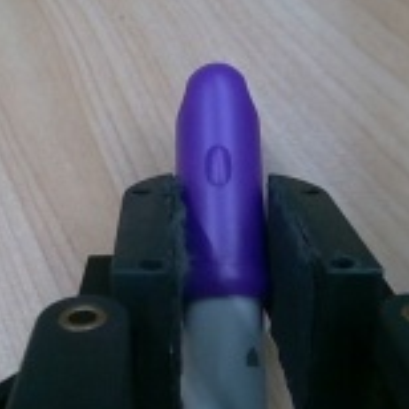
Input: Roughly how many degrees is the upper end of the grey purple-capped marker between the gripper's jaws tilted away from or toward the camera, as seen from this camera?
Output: Away from the camera by 26 degrees
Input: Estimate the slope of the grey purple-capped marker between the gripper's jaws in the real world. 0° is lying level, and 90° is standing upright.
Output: 3 degrees
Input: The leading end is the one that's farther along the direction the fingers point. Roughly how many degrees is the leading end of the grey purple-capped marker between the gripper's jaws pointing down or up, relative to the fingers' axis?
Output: Up by 47 degrees
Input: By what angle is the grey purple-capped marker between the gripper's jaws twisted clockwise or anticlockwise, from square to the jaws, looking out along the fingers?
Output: Anticlockwise by 2 degrees
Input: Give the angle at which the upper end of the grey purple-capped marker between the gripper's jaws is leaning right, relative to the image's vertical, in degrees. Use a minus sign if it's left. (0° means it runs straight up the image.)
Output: -3
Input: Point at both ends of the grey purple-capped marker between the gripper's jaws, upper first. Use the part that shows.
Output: column 215, row 64 and column 229, row 299
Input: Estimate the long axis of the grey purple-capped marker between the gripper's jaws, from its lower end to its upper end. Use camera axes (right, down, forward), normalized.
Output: (-0.04, -0.92, 0.39)
